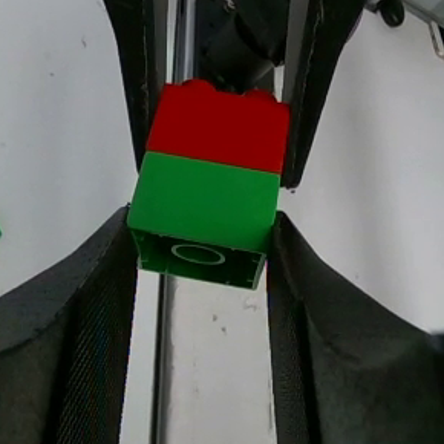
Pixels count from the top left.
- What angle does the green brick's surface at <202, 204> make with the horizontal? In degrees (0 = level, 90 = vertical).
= 35°
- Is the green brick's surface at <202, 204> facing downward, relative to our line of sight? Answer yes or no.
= No
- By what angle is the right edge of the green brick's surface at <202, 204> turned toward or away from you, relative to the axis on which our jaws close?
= Away by 1°
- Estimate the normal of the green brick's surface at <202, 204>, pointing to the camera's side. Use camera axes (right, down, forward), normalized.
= x=0.00, y=-0.28, z=-0.96
